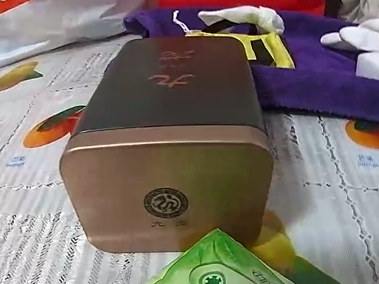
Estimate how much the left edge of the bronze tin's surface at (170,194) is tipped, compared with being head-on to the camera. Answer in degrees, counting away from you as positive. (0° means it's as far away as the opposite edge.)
2
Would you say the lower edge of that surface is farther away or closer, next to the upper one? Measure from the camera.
Farther away.
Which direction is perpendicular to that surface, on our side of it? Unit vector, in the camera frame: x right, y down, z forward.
x=0.00, y=0.54, z=-0.84
